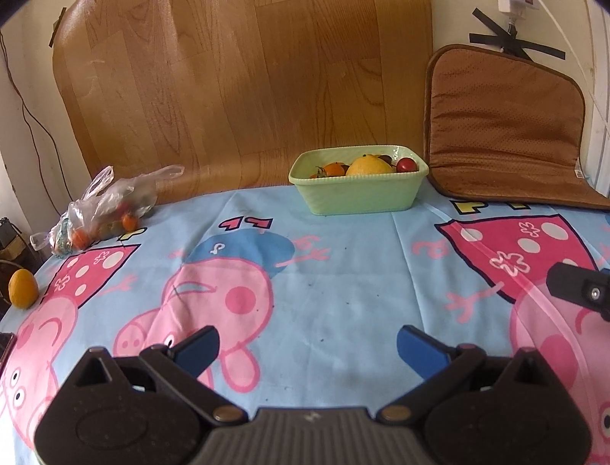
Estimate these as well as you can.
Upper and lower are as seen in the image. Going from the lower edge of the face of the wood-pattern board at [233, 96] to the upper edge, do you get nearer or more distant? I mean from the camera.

Nearer.

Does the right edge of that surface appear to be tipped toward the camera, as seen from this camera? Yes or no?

Yes.

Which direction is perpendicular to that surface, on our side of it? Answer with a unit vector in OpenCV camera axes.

(-0.12, 0.60, -0.79)

